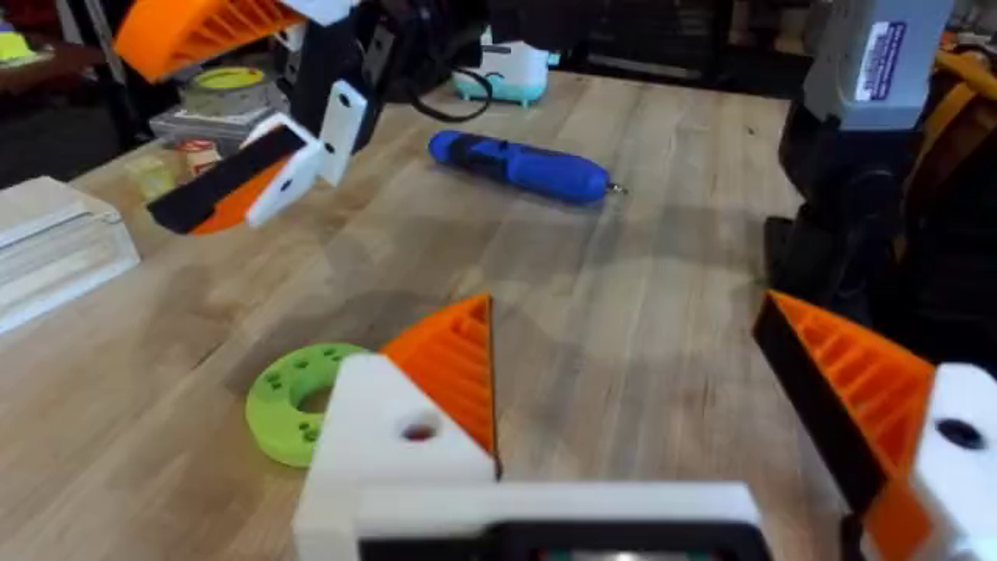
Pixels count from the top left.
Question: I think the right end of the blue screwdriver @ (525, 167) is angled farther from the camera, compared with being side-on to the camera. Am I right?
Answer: nope

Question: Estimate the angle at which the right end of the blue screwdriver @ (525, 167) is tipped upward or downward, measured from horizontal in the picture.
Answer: downward by 14 degrees

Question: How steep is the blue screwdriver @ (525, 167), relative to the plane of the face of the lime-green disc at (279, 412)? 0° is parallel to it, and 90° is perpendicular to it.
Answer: 0 degrees

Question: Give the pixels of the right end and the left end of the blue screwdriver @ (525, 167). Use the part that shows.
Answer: (622, 191) and (429, 143)

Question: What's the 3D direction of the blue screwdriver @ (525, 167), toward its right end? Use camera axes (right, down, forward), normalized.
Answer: [0.86, 0.30, -0.40]

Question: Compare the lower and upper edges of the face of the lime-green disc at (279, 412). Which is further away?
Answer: the upper edge

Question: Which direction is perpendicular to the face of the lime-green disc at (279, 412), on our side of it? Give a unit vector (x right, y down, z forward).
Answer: [0.00, -0.79, -0.61]

